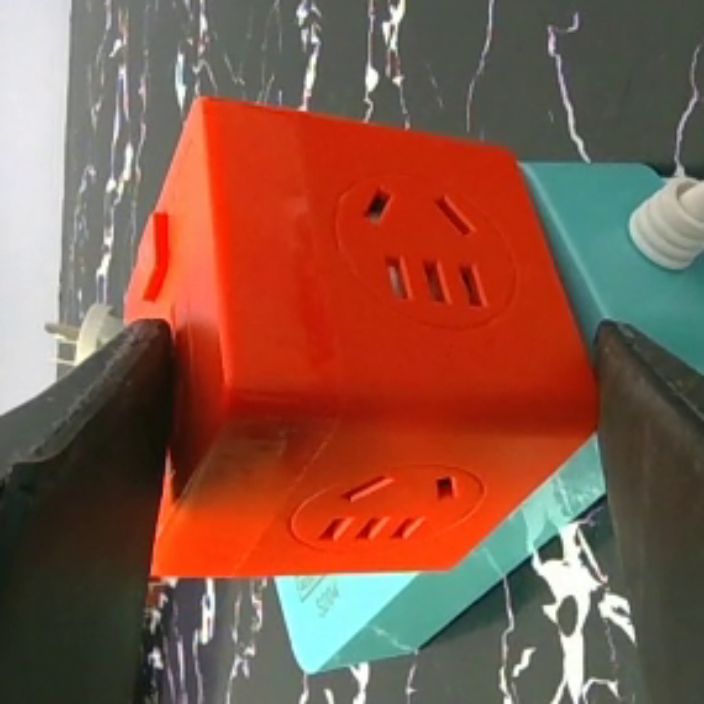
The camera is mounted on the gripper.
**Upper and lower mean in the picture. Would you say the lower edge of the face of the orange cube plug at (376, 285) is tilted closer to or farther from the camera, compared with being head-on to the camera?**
closer to the camera

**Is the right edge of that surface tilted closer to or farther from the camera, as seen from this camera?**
farther from the camera

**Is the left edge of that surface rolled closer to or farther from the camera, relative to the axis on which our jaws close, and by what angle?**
closer to the camera by 22°

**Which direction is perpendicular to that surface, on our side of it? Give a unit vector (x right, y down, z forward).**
[0.33, -0.52, -0.79]

